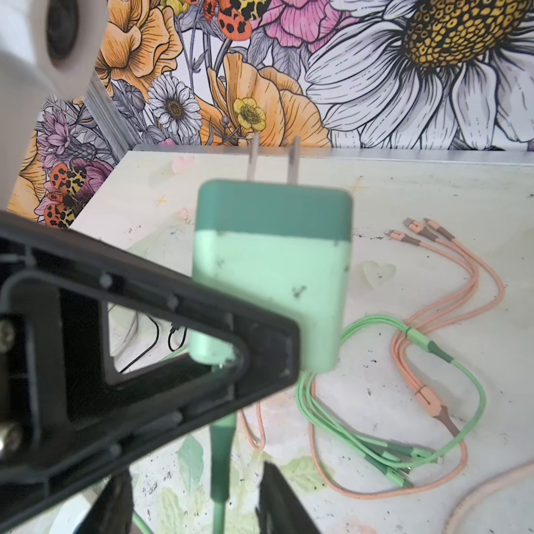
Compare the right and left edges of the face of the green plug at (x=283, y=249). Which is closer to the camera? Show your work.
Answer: Normal (right, down, forward): x=0.21, y=-0.05, z=-0.98
Result: the left edge
